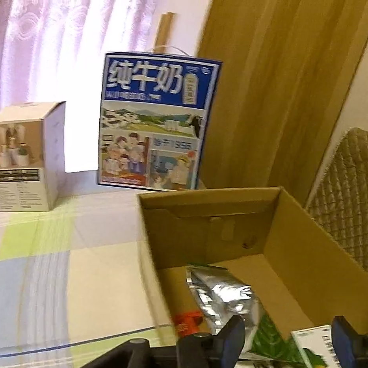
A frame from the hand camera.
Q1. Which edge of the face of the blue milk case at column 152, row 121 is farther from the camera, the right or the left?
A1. the left edge

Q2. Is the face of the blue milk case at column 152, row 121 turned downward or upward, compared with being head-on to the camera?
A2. downward

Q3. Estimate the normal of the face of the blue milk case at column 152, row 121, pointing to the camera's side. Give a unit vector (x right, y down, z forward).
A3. x=-0.14, y=0.45, z=-0.88

